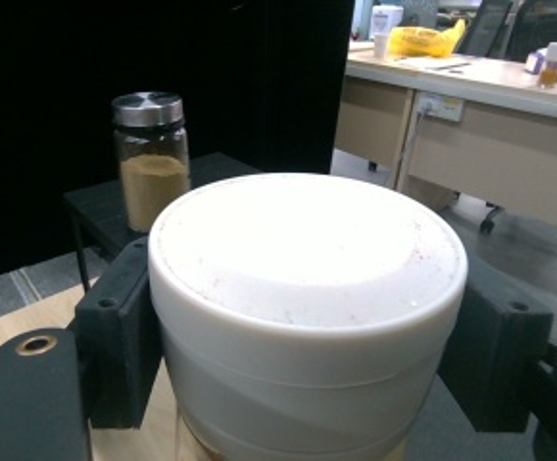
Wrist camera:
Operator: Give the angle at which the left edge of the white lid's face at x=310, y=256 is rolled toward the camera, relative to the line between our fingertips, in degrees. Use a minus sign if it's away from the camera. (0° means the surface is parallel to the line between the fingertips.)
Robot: 0
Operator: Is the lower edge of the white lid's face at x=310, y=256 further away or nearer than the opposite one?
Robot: Nearer
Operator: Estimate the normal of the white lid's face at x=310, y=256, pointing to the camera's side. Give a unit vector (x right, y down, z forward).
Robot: (0.05, -0.84, -0.54)
